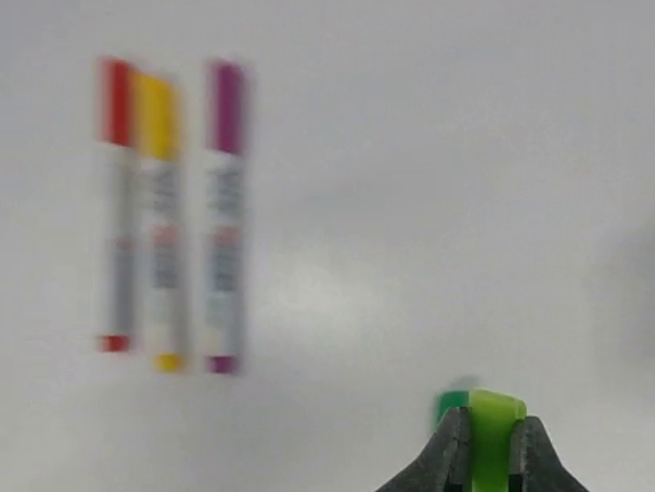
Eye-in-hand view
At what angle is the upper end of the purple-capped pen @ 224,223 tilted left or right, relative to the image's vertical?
right by 1 deg
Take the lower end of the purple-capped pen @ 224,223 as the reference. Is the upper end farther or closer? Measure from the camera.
farther
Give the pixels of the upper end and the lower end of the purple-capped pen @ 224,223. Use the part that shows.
226,61 and 223,373
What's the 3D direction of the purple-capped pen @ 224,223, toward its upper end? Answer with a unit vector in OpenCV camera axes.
x=0.02, y=-0.97, z=0.25
